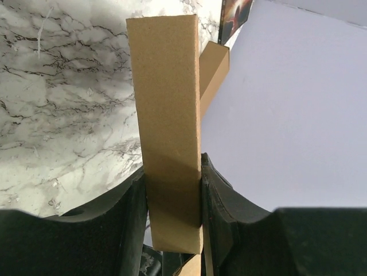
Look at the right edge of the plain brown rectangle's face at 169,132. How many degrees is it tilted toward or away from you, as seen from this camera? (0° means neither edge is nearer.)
8 deg toward me
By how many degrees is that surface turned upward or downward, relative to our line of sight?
20 deg downward
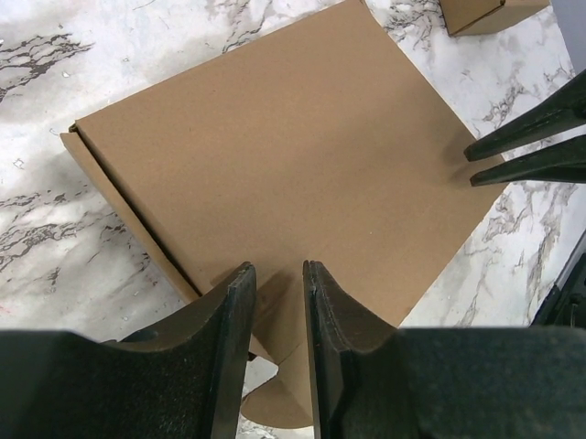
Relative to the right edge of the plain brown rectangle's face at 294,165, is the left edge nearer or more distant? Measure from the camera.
nearer
